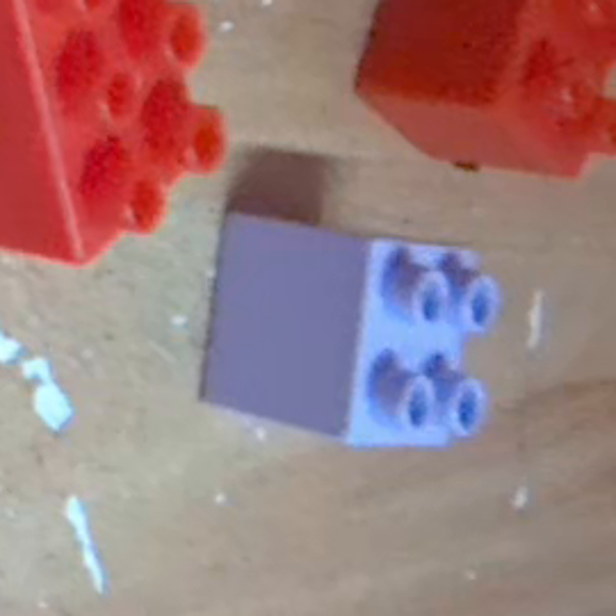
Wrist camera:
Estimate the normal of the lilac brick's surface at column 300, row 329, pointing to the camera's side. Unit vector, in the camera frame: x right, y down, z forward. [-0.37, 0.04, -0.93]
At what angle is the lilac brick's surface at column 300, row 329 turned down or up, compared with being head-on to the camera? Down by 3°
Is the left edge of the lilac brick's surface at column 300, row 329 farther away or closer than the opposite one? Farther away
